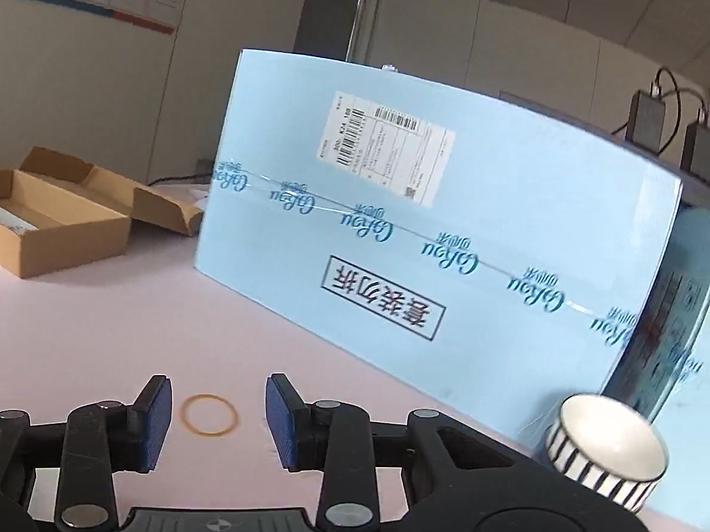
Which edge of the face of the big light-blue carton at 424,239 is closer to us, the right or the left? the right edge
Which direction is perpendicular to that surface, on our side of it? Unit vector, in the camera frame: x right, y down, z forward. x=-0.40, y=0.12, z=-0.91
